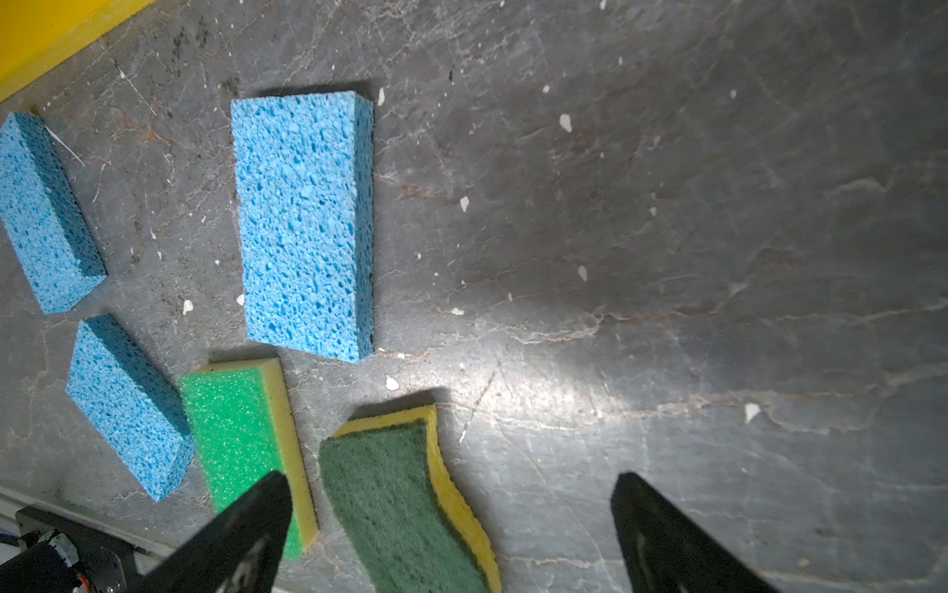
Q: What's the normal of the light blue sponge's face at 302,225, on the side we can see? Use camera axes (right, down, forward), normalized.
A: [-0.28, 0.18, -0.94]
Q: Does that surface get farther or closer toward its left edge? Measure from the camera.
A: farther
